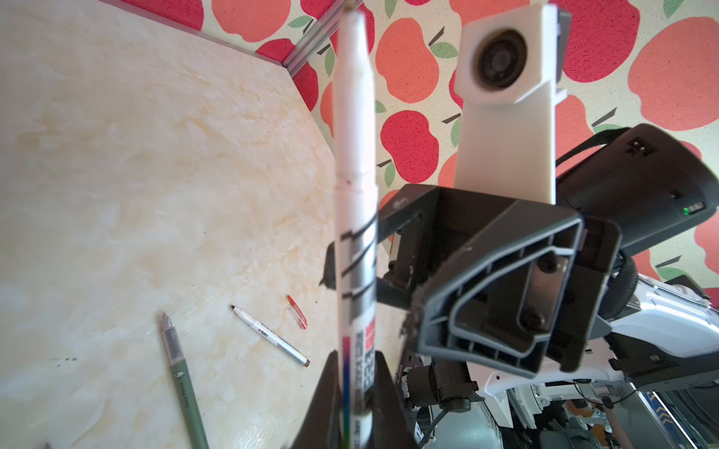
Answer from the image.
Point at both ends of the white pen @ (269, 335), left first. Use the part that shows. (230, 305) and (309, 364)
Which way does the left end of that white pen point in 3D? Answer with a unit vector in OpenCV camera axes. (-0.62, -0.68, -0.40)
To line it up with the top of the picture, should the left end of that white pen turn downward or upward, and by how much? turn it downward by 37 degrees
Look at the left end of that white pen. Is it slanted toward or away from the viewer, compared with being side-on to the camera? toward the viewer
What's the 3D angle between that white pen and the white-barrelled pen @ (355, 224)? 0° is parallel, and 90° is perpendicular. 39 degrees
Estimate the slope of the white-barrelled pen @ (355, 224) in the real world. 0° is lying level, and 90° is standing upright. 32 degrees
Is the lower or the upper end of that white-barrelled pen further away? the lower end
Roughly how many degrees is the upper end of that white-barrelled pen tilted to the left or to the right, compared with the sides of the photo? to the left by 1 degree
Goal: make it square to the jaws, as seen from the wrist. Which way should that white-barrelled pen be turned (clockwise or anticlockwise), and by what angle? turn it clockwise by 1 degree
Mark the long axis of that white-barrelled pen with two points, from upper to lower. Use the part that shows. (352, 6) and (357, 448)
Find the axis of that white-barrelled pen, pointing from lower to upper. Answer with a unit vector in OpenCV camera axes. (-0.01, -0.95, -0.31)
